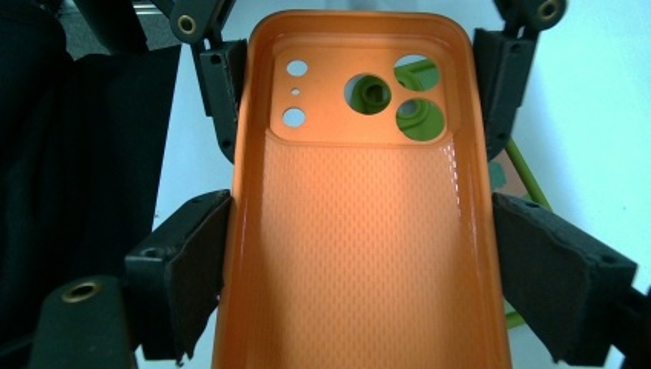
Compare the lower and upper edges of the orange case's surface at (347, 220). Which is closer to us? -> the lower edge
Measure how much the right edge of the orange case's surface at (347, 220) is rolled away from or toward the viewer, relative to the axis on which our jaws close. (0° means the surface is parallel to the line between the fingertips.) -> 0°
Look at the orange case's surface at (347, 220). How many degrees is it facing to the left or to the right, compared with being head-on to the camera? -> 4° to the right
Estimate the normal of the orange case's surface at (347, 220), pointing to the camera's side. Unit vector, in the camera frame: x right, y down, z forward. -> x=0.00, y=-0.29, z=-0.96
